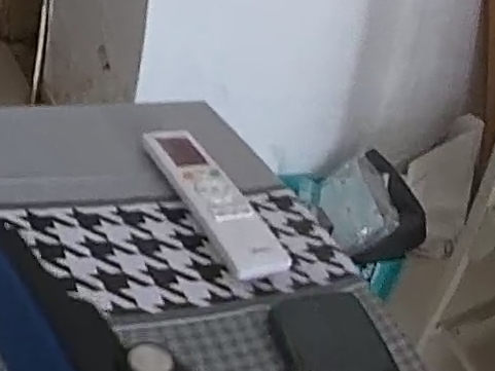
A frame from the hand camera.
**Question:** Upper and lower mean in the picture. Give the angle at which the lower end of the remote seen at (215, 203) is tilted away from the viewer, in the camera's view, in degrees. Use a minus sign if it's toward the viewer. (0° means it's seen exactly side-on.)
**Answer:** -44

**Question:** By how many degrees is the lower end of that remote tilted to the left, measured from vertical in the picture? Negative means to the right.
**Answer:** -37

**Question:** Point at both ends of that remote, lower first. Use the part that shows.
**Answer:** (273, 283) and (153, 126)

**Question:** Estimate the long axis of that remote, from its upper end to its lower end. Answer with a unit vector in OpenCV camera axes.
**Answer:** x=0.52, y=0.54, z=-0.66

